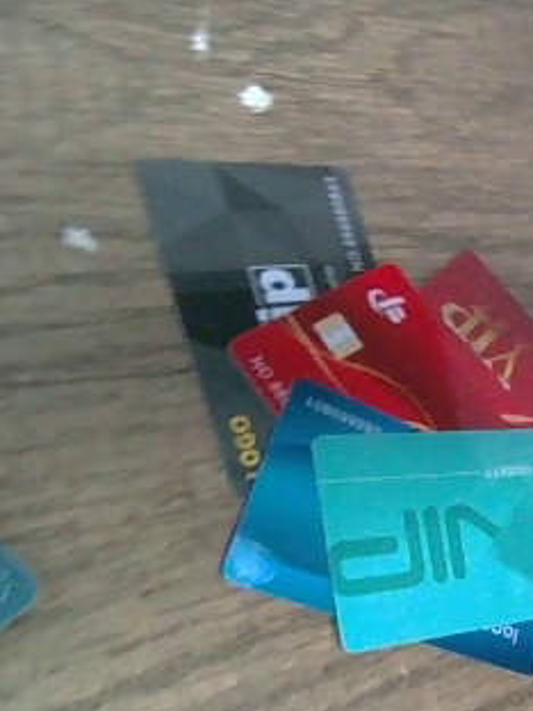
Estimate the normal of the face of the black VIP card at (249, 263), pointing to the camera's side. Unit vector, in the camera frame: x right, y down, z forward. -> x=0.30, y=-0.36, z=-0.88
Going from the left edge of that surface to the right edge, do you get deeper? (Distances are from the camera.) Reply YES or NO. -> YES
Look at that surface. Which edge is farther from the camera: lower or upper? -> upper
